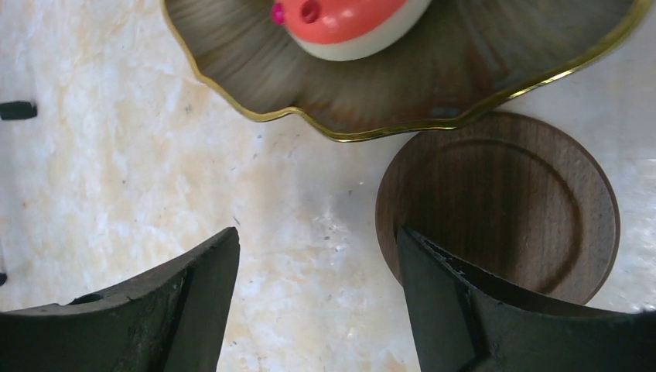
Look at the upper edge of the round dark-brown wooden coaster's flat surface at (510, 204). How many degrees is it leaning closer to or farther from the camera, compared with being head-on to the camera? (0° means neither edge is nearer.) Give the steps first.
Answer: Normal (right, down, forward): (-0.51, 0.06, -0.86)
Result: closer to the camera by 6 degrees
